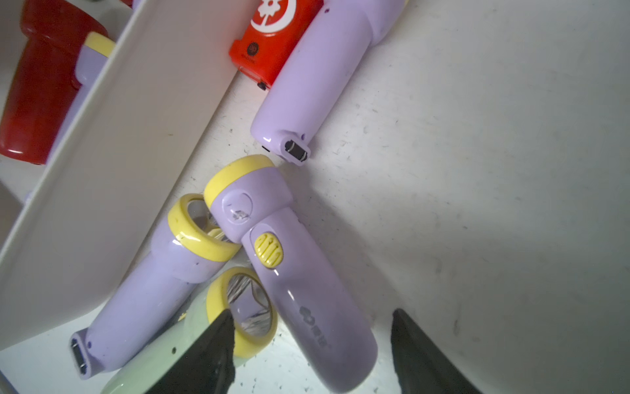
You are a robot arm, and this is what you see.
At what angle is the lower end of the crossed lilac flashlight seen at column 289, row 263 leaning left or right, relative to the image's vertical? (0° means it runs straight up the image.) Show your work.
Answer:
Ends: lower column 363, row 380; upper column 228, row 165
Result: 32 deg right
